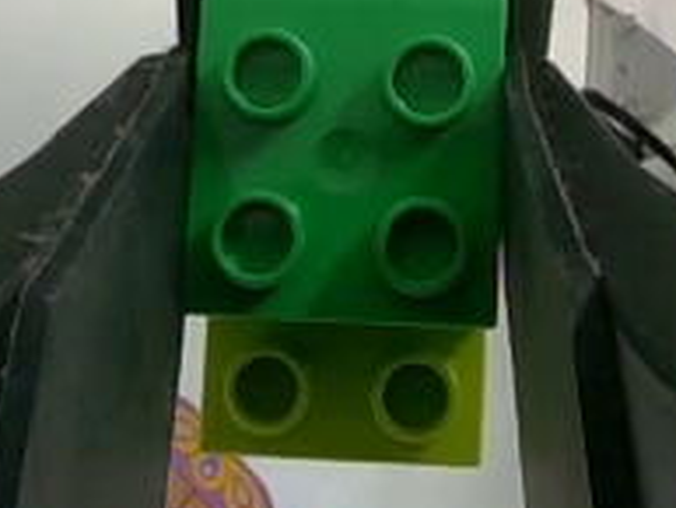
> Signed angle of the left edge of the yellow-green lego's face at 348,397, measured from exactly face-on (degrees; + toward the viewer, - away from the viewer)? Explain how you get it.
Normal (right, down, forward): x=0.08, y=0.24, z=-0.97
Result: 5
